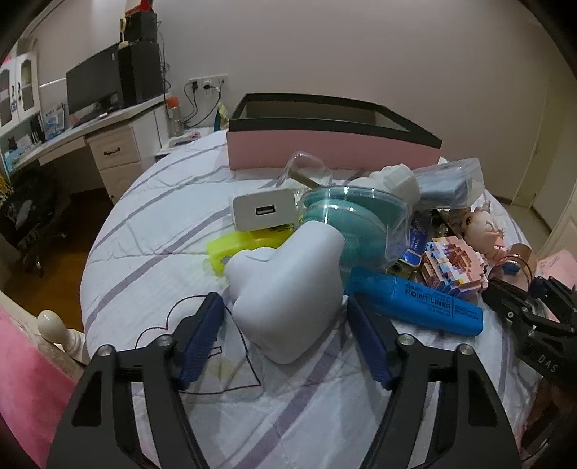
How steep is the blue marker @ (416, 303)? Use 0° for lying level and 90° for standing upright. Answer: 2 degrees
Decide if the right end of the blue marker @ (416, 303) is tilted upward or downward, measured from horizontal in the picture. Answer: downward
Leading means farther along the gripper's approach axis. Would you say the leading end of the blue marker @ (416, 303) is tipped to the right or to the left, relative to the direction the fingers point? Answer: to the left
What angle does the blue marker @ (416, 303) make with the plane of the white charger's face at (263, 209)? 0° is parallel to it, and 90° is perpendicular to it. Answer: 25 degrees
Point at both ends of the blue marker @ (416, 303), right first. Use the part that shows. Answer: (482, 329) and (349, 275)
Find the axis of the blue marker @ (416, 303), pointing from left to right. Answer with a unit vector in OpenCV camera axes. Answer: [0.90, 0.36, -0.26]
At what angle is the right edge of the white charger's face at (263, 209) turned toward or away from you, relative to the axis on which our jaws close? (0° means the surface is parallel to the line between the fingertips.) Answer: away from me by 6 degrees
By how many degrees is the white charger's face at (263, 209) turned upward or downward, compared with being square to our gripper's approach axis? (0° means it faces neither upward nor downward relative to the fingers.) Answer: upward by 8 degrees
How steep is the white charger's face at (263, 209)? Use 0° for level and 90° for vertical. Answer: 54 degrees
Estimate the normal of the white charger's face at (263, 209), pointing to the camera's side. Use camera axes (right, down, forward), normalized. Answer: [0.14, 0.12, -0.98]
